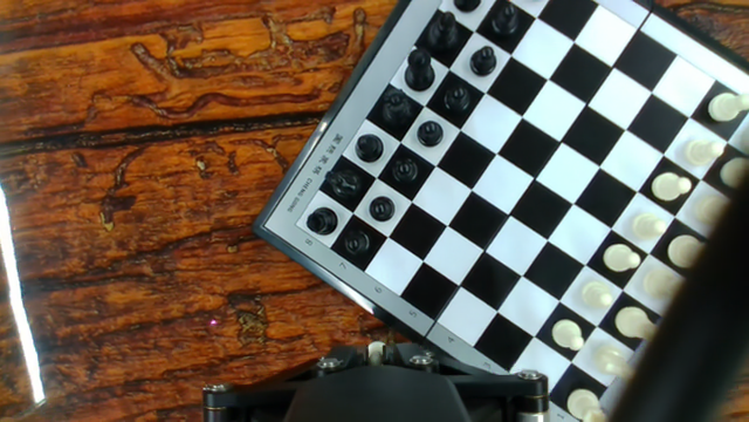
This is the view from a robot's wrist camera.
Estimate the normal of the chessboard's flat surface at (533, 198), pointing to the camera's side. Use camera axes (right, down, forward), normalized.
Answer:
[-0.09, 0.01, -1.00]
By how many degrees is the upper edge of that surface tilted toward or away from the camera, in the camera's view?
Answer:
1° away
